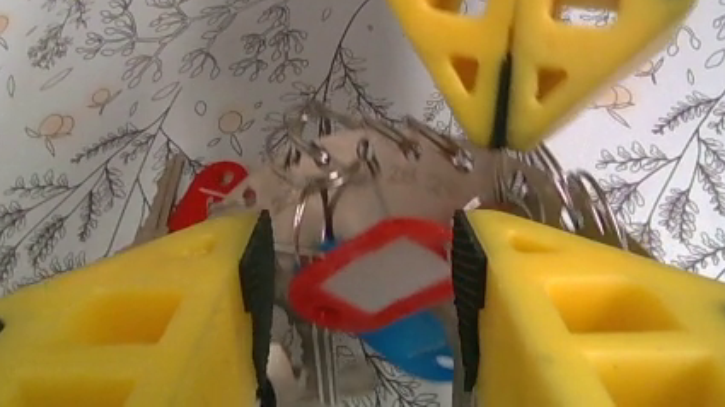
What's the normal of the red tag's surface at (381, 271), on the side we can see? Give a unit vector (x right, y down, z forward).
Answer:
x=-0.05, y=0.45, z=-0.89
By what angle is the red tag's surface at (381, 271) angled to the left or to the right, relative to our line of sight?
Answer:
2 degrees to the left
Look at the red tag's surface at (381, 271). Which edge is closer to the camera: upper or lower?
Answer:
The upper edge
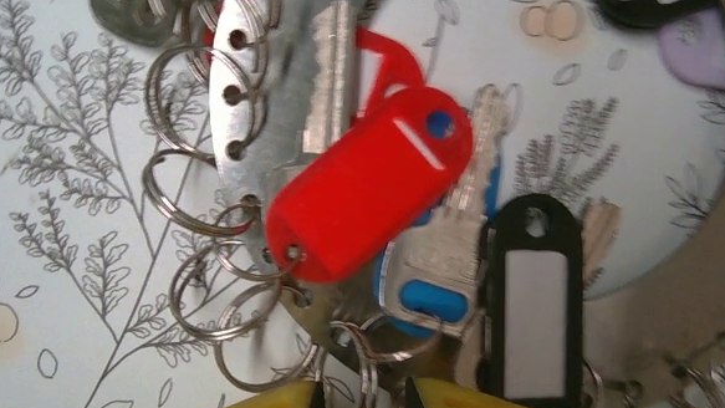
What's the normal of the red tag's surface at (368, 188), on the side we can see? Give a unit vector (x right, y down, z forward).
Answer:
x=0.07, y=-0.06, z=-1.00
